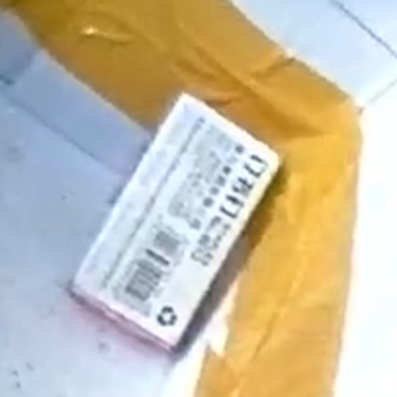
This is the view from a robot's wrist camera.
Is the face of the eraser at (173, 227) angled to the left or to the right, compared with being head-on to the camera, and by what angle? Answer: to the right by 16°
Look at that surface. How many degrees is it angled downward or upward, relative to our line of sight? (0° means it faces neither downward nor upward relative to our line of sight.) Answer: upward by 2°
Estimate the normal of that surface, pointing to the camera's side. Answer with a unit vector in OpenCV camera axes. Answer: [0.29, -0.06, -0.96]
